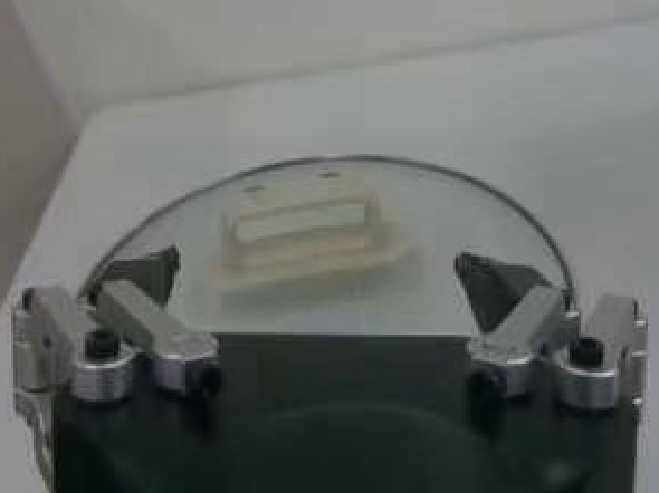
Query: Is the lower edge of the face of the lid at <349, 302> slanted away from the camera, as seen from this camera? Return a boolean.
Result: false
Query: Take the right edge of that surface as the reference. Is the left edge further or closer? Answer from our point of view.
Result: further
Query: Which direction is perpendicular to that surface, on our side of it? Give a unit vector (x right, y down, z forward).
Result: (-0.13, -0.76, -0.64)
